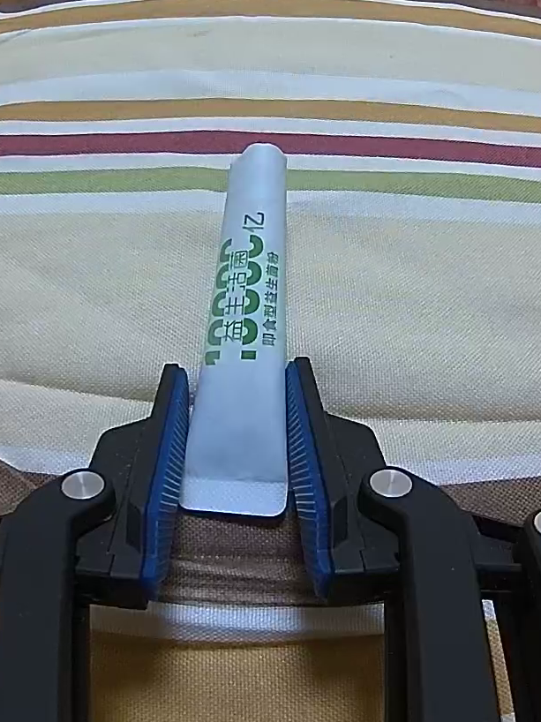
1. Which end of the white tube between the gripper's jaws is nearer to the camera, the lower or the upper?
the lower end
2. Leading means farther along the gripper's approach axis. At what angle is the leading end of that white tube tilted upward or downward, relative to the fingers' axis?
upward by 39 degrees
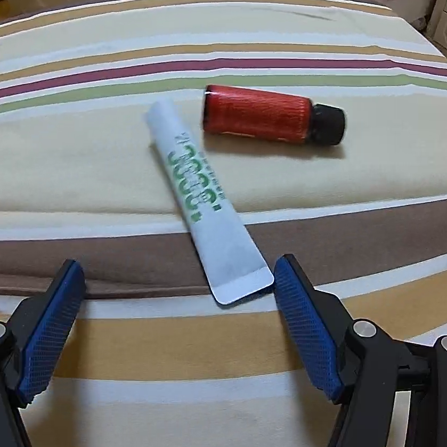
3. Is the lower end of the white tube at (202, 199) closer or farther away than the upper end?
closer
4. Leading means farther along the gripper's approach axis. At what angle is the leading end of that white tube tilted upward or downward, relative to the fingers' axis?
upward by 44 degrees
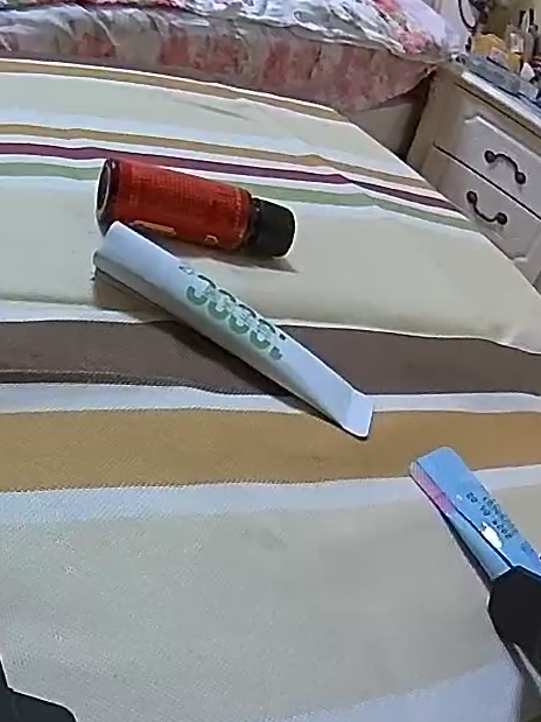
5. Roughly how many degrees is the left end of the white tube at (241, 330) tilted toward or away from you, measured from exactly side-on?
toward me by 2 degrees
